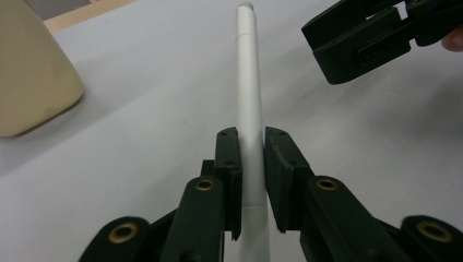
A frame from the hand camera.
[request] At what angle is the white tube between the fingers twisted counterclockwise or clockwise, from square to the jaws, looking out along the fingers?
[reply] 2° counterclockwise
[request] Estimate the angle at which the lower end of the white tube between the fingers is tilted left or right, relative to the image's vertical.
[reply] 3° right
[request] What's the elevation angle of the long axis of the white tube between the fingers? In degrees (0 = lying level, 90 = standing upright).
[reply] 14°
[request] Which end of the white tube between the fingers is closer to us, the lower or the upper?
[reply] lower
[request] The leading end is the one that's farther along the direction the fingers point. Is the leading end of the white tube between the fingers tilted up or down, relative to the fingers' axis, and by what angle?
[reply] 49° up
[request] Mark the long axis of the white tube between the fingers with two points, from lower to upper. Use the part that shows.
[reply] (258, 261) and (242, 3)
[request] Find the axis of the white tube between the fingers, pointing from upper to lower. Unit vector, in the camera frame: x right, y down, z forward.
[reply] x=0.02, y=0.92, z=-0.39
